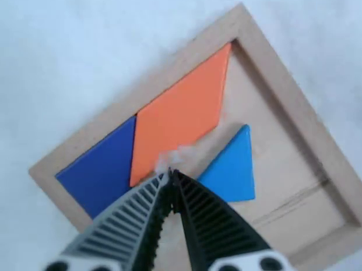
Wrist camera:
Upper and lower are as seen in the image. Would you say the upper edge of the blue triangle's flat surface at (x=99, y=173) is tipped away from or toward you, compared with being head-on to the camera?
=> toward
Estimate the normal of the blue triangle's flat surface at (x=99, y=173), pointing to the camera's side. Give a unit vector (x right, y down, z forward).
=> x=-0.07, y=0.23, z=-0.97
